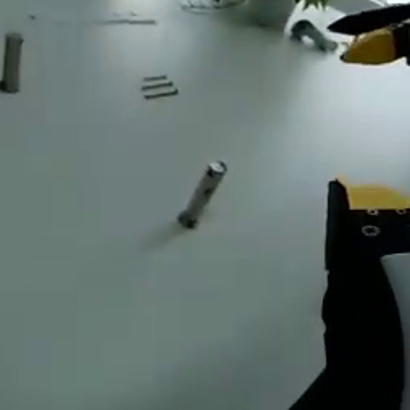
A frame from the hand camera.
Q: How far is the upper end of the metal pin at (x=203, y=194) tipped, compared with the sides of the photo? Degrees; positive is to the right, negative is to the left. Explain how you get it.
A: Ends: upper (x=221, y=161); lower (x=183, y=226)
Result: 30
